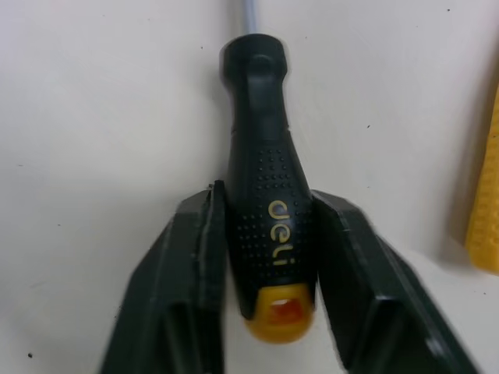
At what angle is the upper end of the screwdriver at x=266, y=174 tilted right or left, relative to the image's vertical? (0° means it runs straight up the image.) 6 degrees left
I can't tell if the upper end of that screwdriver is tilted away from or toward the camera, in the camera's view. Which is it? away
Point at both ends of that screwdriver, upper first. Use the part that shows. x=246, y=0 and x=284, y=342
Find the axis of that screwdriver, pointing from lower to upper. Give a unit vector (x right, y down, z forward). [-0.09, -0.97, 0.23]
